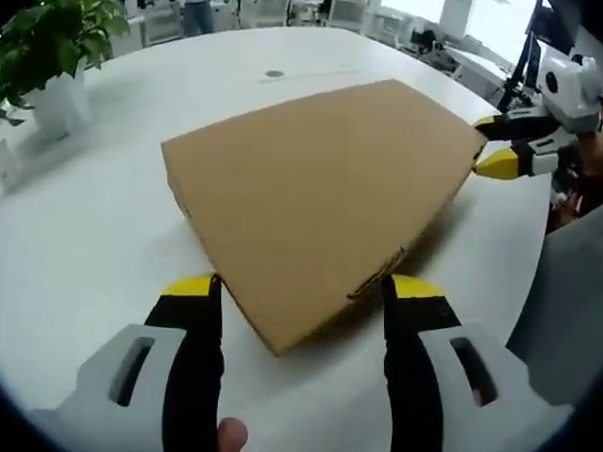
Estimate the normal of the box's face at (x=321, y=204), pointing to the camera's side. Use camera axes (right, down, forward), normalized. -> x=0.11, y=-0.51, z=-0.85
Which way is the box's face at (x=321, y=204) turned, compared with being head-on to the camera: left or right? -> Right.
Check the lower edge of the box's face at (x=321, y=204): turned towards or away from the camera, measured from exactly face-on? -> Towards the camera.
